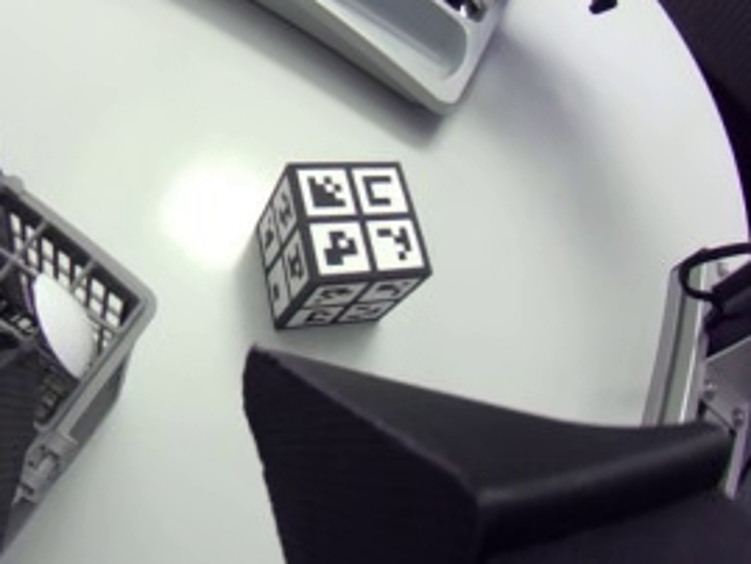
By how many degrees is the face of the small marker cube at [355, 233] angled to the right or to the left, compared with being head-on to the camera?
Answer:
24° to the right
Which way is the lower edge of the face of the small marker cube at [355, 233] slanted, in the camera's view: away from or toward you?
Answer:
Toward me
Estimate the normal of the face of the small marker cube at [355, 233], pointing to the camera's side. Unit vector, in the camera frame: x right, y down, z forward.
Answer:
[0.40, -0.38, -0.83]
